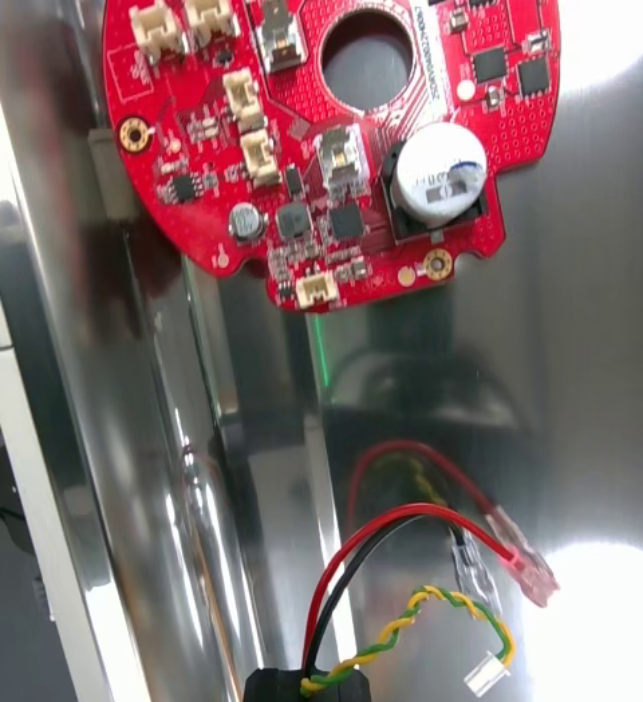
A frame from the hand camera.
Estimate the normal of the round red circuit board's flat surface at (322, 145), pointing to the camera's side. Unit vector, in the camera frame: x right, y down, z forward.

x=-0.02, y=0.08, z=-1.00

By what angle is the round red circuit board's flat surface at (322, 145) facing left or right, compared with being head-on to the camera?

Left by 1 degree

